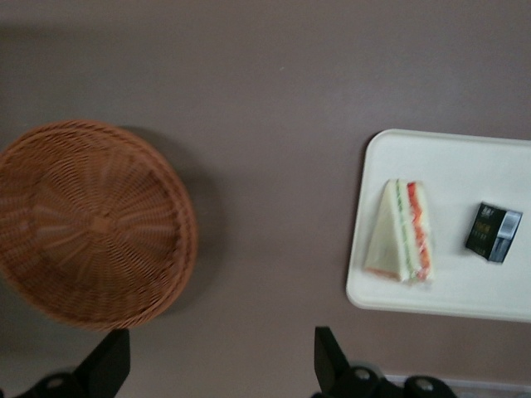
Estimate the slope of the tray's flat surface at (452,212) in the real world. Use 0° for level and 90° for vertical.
0 degrees
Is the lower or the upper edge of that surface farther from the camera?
lower
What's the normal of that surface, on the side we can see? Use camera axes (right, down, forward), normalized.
[-0.03, 0.19, -0.98]
